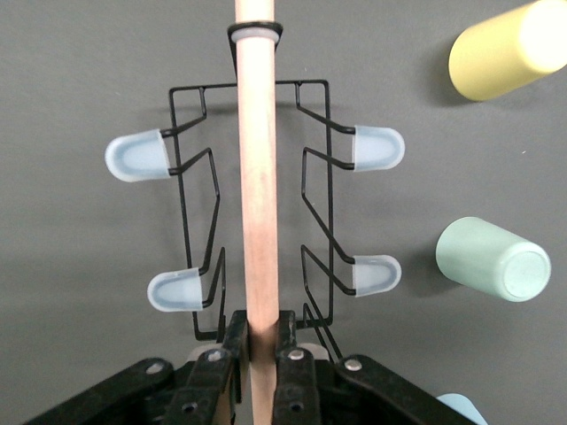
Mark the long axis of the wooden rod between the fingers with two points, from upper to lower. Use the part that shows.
(254, 37) and (266, 424)

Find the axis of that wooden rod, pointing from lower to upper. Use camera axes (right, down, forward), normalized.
(-0.02, -0.98, -0.18)

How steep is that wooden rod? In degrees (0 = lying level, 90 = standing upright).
2 deg.

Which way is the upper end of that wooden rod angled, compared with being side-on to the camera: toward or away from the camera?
Toward the camera.

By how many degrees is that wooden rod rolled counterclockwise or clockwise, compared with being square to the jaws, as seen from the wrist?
0 deg.

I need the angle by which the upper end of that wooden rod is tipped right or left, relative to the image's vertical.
Left by 2 deg.

